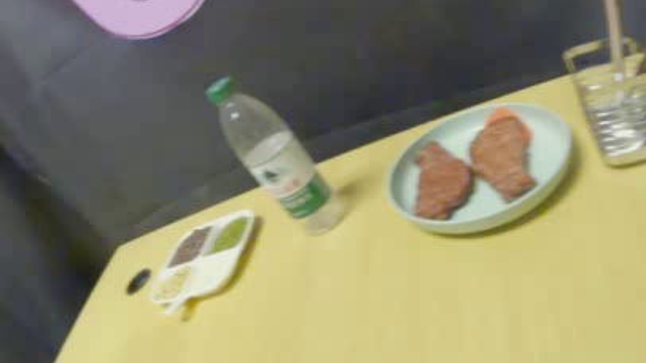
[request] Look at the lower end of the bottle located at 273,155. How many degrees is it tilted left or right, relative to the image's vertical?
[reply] right by 38°
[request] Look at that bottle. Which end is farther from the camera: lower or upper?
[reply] the lower end
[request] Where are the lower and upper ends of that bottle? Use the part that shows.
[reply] 331,228 and 215,82
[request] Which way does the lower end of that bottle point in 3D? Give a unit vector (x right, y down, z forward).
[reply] (0.52, 0.78, 0.35)
